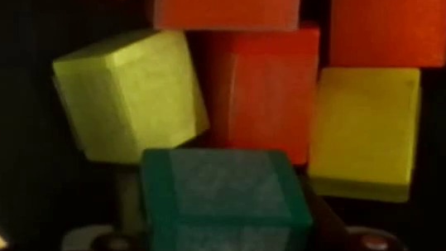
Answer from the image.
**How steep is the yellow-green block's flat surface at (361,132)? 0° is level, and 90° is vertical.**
24 deg

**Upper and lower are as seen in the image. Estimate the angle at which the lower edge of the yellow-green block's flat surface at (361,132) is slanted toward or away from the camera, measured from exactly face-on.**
toward by 2 deg

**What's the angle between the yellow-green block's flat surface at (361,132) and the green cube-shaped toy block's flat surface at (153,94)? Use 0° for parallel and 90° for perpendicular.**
45 deg

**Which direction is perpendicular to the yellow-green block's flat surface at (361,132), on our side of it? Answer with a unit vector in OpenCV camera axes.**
x=-0.11, y=-0.04, z=-0.99

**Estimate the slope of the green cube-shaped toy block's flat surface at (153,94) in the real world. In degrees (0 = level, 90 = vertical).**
24 deg

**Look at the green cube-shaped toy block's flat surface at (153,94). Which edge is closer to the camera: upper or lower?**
upper

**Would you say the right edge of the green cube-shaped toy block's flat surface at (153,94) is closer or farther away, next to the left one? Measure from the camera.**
farther away

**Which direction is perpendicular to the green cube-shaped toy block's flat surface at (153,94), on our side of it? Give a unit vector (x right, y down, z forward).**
x=0.58, y=0.19, z=-0.79

